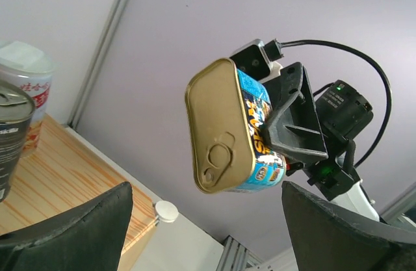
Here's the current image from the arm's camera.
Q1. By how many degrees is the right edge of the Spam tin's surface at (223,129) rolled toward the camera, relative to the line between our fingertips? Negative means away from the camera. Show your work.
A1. Normal (right, down, forward): (-0.66, -0.21, -0.72)
Line between the fingertips: (1.00, -0.01, -0.01)
Result: 41

